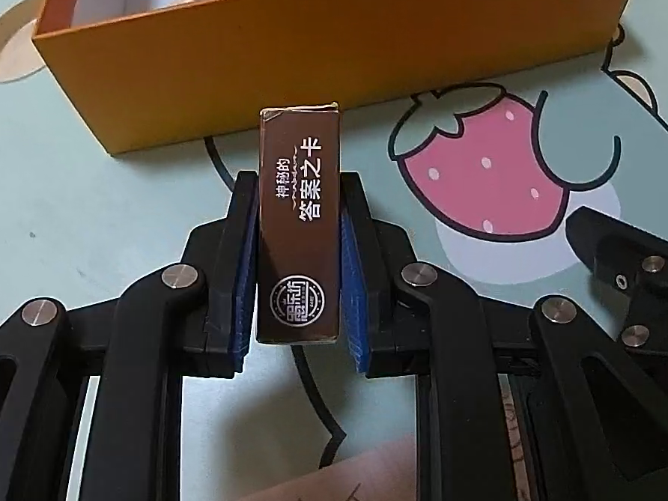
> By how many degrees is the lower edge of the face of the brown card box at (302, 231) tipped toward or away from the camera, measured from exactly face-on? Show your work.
Normal (right, down, forward): x=0.11, y=0.09, z=-0.99
Result: Away from the camera by 3°
